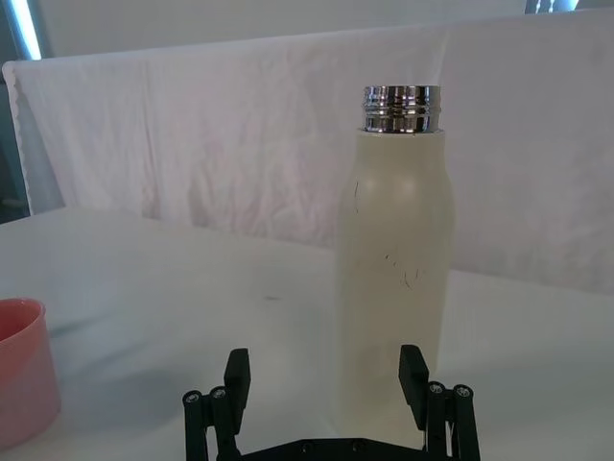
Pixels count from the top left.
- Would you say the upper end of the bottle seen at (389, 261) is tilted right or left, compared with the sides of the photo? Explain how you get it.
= Ends: upper (413, 86); lower (363, 440)
Result: right
